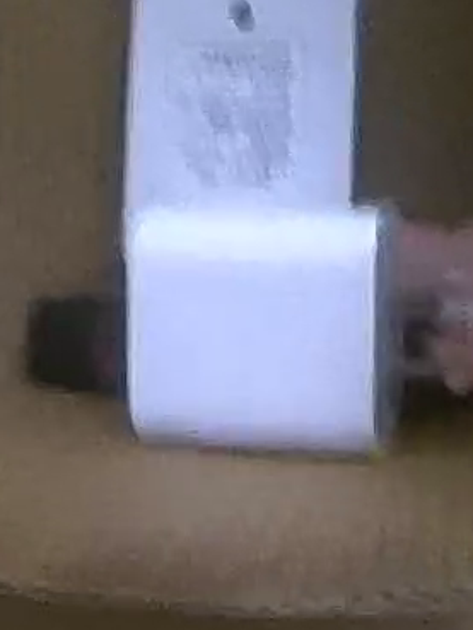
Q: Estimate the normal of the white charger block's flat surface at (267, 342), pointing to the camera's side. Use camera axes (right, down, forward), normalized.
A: [-0.29, 0.13, -0.95]
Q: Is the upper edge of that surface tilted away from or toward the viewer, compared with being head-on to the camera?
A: toward
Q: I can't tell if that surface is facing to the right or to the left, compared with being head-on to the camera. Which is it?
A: left
